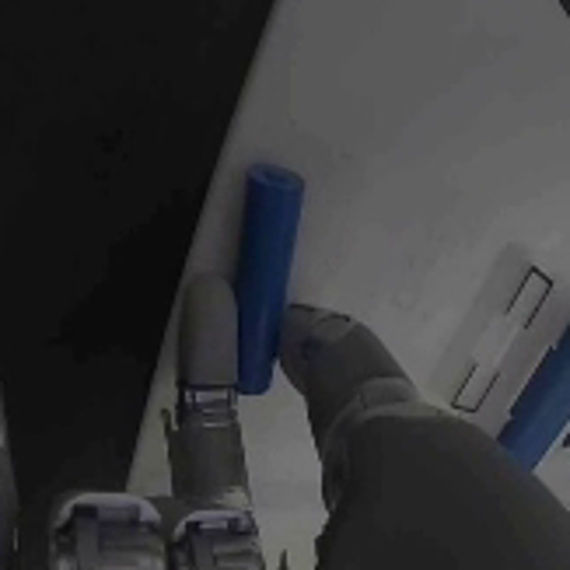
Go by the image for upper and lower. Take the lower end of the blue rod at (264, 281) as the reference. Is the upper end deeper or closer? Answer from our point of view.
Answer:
closer
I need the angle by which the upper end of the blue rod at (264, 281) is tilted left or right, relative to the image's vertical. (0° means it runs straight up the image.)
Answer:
6° right
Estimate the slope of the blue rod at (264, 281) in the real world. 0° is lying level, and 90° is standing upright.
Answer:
3°
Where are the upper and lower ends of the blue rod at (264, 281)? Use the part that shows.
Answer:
(277, 166) and (252, 394)
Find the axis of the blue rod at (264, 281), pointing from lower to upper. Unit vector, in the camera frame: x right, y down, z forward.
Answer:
(0.14, -0.86, -0.49)
